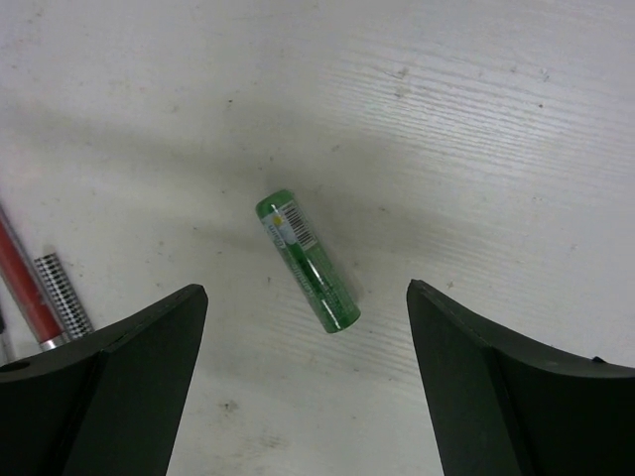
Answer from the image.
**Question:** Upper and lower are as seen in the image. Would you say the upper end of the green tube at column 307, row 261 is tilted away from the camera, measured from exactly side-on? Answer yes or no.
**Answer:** No

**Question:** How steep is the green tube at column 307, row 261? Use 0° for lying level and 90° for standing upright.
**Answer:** 1°

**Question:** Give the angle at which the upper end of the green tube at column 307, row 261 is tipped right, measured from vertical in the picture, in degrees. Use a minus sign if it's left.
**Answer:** -31

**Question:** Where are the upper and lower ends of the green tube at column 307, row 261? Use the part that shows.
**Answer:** column 268, row 196 and column 347, row 327

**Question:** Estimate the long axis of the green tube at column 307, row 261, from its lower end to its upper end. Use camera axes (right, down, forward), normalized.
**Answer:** (-0.51, -0.86, -0.10)

